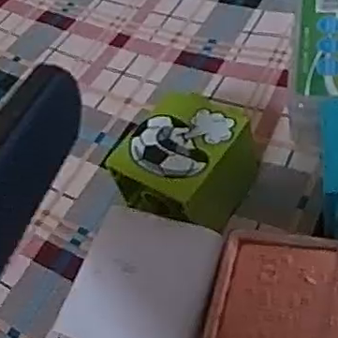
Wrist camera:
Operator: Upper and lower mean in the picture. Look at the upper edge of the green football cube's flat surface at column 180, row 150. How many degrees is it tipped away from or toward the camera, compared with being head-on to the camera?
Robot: away by 39 deg
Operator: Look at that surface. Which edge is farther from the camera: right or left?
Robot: left
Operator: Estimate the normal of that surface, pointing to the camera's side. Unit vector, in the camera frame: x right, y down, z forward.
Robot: [-0.19, -0.59, -0.79]
